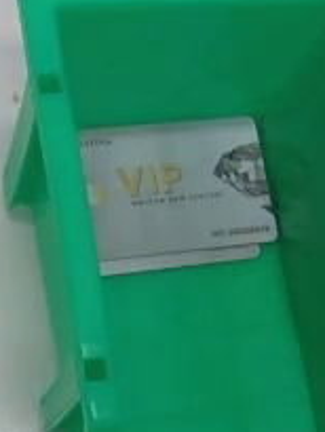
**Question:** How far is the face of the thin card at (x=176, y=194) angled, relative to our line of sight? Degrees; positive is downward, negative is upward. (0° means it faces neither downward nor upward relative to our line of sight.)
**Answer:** -24

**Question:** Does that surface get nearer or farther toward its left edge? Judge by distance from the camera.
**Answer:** nearer

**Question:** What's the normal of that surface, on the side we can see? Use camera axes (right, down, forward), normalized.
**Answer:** [0.28, -0.37, -0.89]

